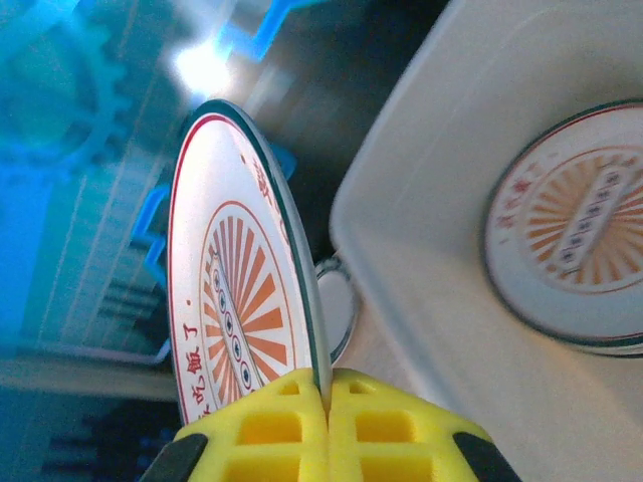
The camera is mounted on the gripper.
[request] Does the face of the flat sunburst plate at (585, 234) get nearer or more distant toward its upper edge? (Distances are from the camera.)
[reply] more distant
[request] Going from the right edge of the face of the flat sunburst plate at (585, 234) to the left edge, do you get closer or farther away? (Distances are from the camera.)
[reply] farther away
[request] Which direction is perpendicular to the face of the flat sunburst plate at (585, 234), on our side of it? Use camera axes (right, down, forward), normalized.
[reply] (-0.82, -0.32, -0.48)
